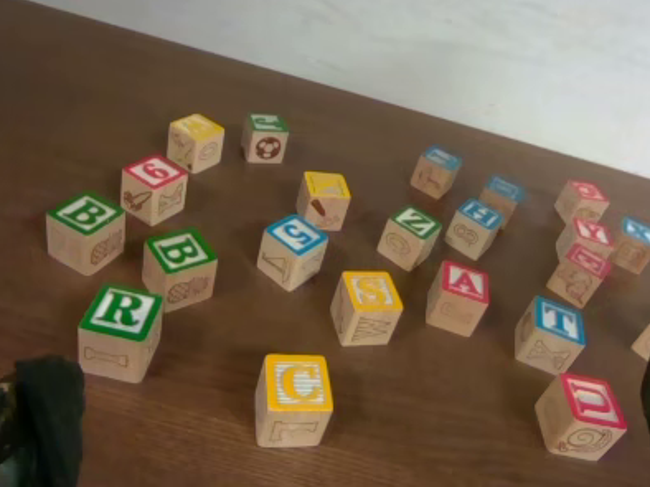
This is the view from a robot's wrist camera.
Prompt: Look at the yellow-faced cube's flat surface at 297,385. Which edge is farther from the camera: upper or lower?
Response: Upper.

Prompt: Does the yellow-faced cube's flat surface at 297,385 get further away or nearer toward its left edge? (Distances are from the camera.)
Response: Nearer.

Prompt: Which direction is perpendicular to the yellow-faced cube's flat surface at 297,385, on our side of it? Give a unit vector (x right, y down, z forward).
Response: x=0.22, y=-0.72, z=-0.65

